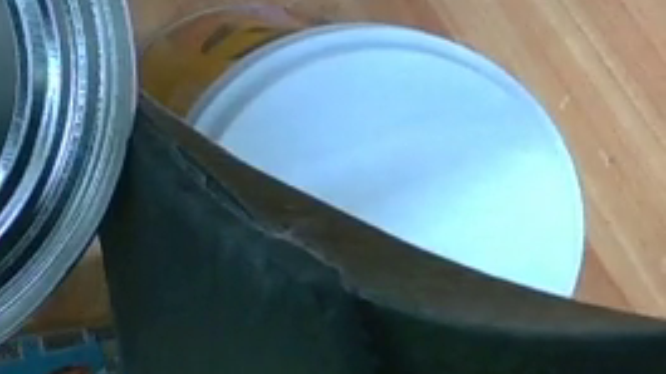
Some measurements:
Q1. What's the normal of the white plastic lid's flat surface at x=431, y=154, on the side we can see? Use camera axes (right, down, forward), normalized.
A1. [0.34, 0.17, -0.93]

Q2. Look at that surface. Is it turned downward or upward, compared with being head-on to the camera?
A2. downward

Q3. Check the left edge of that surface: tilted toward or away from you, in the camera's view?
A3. toward me

